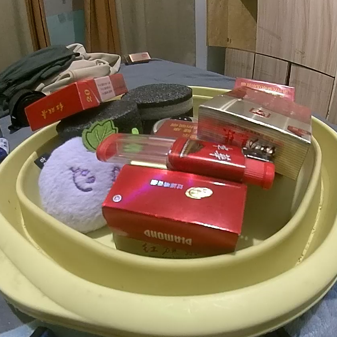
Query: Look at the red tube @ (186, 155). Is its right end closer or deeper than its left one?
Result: closer
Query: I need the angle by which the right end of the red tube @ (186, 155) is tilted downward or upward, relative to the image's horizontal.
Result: down by 10°
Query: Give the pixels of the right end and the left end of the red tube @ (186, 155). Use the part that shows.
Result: (274, 176) and (97, 144)
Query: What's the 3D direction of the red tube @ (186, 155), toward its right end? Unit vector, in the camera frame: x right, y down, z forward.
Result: [0.93, 0.17, -0.34]
